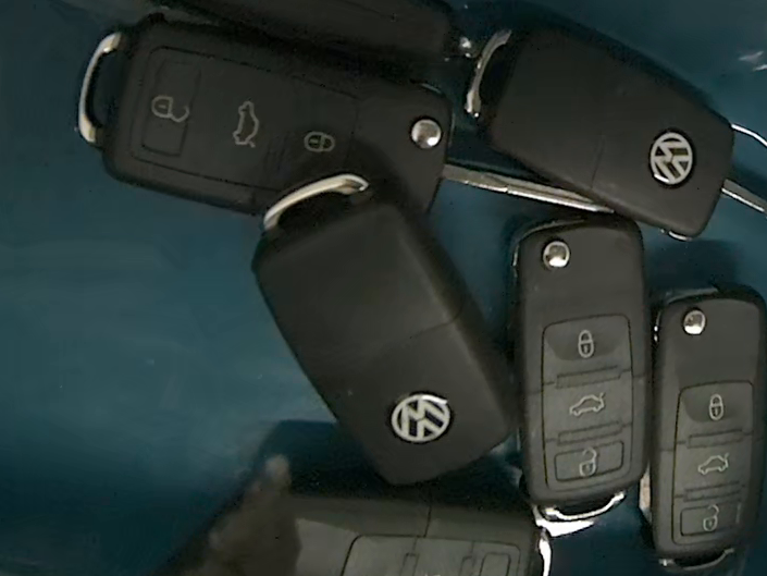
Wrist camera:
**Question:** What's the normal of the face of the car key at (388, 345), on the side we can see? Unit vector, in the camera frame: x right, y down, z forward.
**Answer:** [-0.04, 0.52, -0.85]

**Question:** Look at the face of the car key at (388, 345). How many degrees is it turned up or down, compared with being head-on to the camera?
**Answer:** 35° down

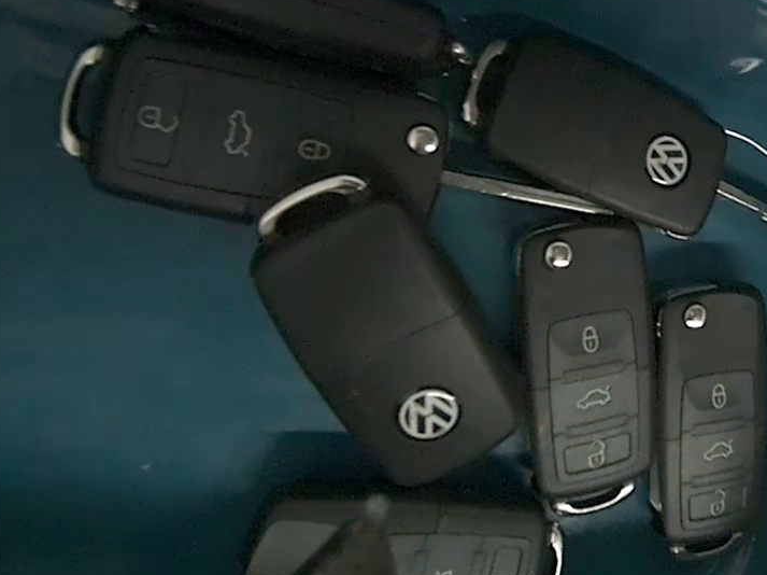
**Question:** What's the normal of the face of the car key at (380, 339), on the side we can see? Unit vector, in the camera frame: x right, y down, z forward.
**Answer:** [-0.05, 0.42, -0.91]

